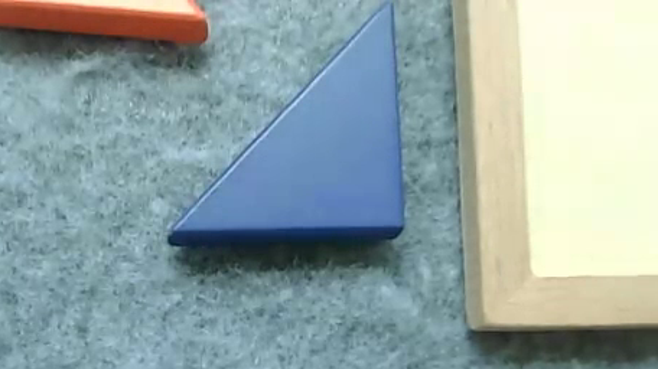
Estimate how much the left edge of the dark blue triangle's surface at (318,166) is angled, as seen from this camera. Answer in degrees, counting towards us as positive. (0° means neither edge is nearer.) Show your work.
Normal (right, down, forward): [0.12, -0.35, -0.93]
Result: 6
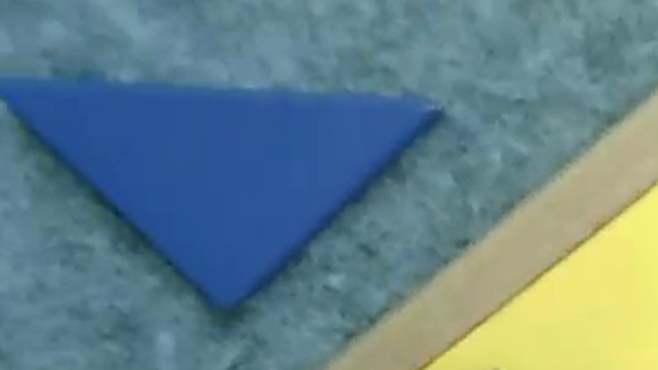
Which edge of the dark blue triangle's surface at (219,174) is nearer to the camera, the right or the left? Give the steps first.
Normal (right, down, forward): [-0.27, 0.14, -0.95]
Result: Right.
